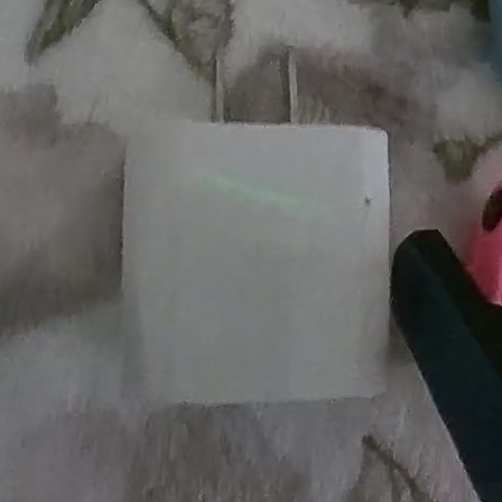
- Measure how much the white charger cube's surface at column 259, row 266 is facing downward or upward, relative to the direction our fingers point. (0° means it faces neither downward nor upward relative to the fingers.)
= Upward by 30°.
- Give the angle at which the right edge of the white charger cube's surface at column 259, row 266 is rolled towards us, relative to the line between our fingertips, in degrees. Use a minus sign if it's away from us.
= -1
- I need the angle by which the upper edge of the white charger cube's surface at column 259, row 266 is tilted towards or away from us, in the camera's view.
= Towards us by 2°.
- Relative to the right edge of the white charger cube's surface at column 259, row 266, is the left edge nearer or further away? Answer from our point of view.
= Nearer.
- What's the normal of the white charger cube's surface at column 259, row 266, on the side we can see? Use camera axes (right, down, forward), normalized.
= x=0.14, y=0.02, z=-0.99
